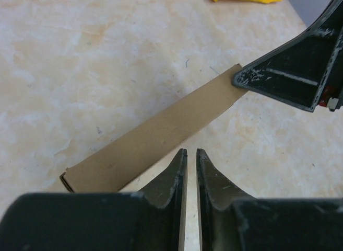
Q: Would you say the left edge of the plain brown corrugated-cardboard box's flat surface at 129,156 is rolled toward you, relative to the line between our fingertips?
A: Yes
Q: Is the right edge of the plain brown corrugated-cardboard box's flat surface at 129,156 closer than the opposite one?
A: No
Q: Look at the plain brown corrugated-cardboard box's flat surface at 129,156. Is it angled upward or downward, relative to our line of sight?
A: Upward
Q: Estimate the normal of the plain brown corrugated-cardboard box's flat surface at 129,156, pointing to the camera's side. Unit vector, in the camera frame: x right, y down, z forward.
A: (0.31, -0.35, -0.89)
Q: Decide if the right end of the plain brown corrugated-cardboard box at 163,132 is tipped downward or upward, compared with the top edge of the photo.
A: Upward
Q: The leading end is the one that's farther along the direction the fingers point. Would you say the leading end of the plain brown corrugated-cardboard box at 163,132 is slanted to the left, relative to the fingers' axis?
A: No
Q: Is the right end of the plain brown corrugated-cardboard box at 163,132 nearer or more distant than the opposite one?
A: More distant
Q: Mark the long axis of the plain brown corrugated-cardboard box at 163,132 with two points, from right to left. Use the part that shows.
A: 247,76 and 70,194
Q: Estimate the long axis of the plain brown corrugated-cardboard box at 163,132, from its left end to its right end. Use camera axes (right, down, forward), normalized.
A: (0.73, -0.49, 0.47)
